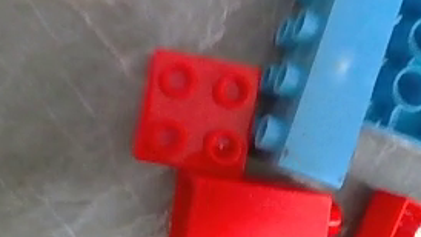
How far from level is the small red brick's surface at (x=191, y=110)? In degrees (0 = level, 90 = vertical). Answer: 1°
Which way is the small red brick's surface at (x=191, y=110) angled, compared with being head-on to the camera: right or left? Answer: Right
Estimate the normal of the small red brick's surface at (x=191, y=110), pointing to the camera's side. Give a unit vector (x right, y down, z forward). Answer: (0.17, 0.02, -0.98)
